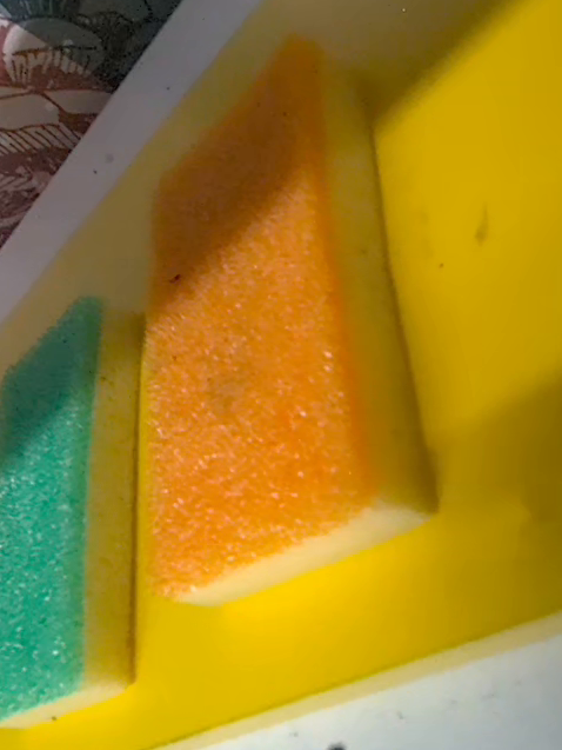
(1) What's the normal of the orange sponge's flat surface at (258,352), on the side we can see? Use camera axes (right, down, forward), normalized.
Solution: [-0.76, -0.24, -0.60]
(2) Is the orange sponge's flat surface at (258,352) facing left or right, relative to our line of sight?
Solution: left
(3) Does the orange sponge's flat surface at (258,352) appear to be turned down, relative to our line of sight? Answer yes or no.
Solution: no
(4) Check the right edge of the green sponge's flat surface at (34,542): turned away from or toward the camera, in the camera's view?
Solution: toward
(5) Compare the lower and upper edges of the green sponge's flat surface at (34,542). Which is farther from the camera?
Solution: upper
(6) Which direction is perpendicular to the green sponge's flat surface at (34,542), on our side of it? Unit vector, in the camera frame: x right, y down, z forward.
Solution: [-0.76, -0.25, -0.60]
